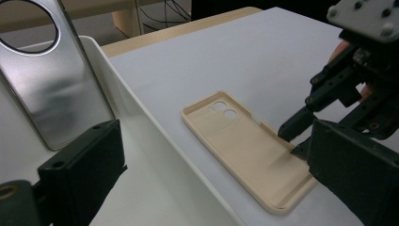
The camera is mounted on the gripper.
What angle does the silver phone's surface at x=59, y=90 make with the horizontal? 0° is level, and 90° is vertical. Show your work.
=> Normal (right, down, forward): (0.58, 0.09, -0.81)
Up: (0.03, -0.71, -0.70)
Result: 59°
